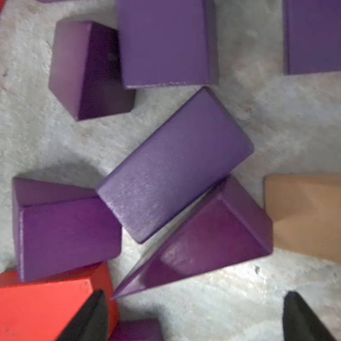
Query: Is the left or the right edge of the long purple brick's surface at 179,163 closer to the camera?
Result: Right
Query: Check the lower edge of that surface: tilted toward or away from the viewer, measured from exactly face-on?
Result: Away
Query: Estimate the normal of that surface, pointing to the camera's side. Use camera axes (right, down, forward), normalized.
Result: [-0.22, 0.31, -0.93]
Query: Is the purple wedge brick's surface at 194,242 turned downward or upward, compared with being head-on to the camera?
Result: Down
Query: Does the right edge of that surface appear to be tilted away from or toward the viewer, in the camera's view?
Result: Toward
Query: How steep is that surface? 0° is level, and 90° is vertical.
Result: 1°
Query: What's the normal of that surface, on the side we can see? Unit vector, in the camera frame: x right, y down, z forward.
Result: [-0.27, 0.27, -0.93]
